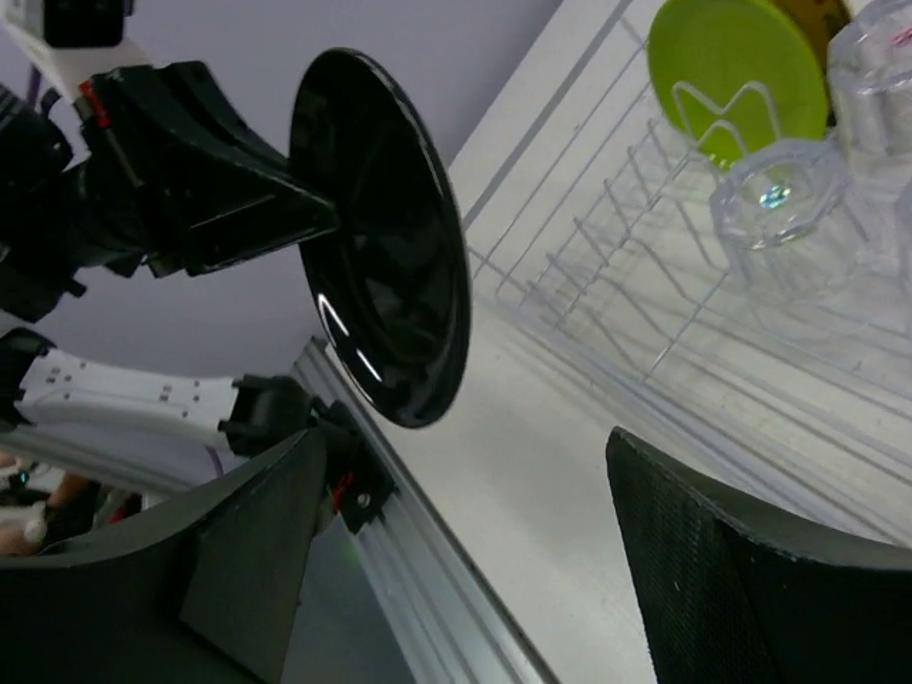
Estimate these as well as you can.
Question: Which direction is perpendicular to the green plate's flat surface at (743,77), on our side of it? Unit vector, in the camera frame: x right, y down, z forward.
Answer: x=-0.81, y=0.58, z=-0.12

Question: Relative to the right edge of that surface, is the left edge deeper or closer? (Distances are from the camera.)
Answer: Deeper

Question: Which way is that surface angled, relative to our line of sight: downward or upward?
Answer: Downward

